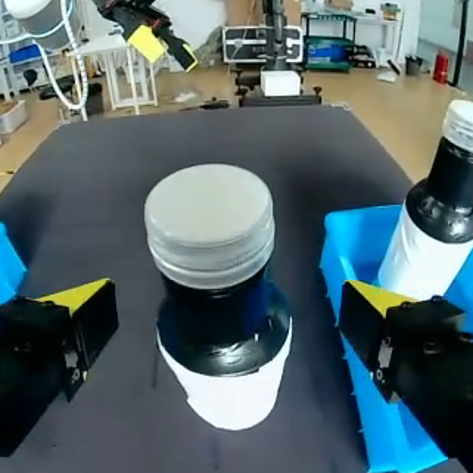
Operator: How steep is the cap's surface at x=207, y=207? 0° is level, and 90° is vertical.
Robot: 5 degrees.
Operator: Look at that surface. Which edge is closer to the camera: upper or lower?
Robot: The lower edge.
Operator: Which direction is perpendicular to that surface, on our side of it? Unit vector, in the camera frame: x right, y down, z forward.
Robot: x=-0.04, y=-0.65, z=-0.76
